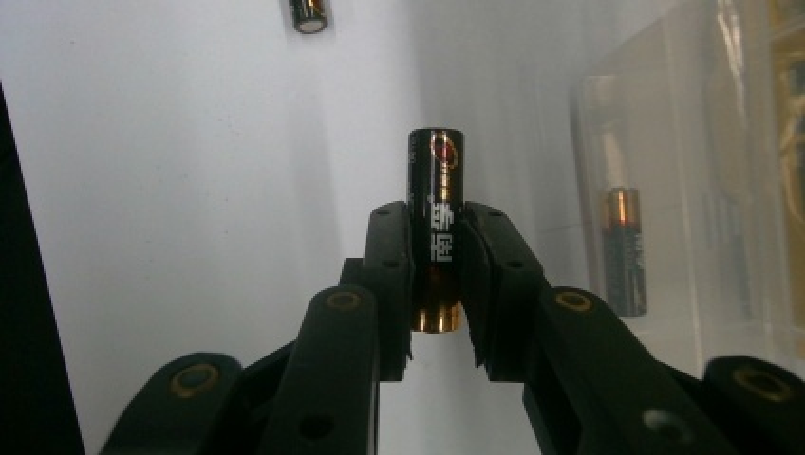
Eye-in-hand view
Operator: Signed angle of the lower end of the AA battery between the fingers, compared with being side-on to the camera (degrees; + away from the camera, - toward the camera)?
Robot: 4
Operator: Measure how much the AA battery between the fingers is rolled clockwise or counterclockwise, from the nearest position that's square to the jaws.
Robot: 0 degrees
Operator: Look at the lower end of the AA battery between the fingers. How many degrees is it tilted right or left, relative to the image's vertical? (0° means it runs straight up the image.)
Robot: left by 1 degree
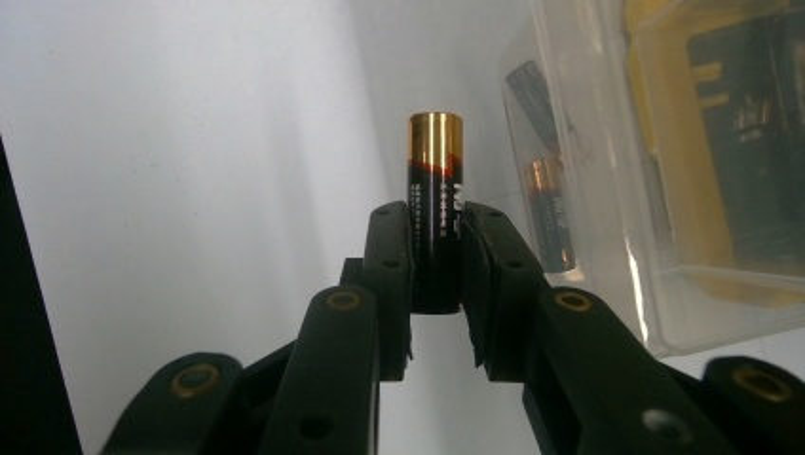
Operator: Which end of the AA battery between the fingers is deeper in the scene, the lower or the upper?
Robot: the lower end
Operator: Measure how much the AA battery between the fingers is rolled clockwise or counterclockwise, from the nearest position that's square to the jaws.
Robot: counterclockwise by 1 degree
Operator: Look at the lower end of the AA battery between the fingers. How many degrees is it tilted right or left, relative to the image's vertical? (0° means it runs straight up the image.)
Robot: 0 degrees
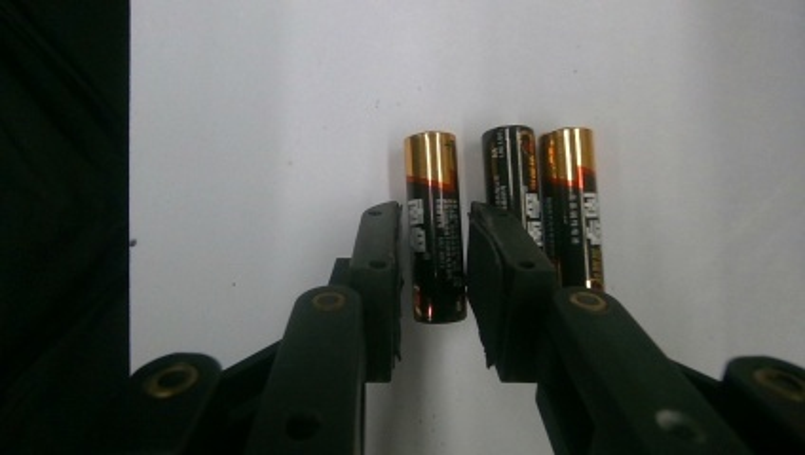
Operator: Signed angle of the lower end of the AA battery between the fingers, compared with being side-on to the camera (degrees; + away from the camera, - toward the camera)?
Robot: -2
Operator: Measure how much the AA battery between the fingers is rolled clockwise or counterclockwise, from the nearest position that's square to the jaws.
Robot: counterclockwise by 5 degrees
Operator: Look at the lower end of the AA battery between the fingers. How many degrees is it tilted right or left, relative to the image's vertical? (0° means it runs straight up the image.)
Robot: right by 5 degrees
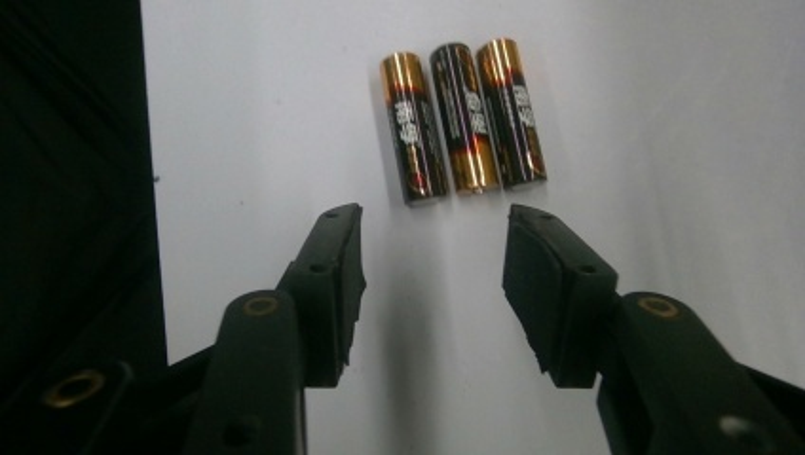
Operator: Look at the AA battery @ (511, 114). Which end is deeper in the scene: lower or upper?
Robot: the upper end
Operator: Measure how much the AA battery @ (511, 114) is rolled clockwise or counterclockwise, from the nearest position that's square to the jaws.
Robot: counterclockwise by 9 degrees
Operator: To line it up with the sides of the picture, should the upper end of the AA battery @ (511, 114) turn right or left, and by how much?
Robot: turn it right by 11 degrees
